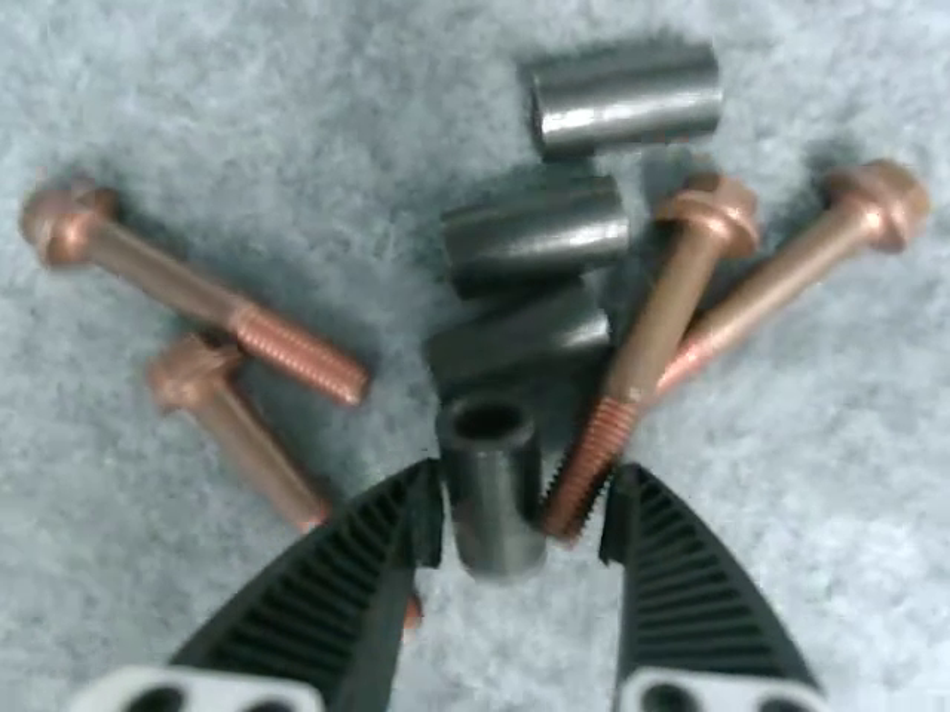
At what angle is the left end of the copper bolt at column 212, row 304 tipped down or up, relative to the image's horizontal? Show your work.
Ends: left column 27, row 198; right column 366, row 392
Result: Up by 30°.
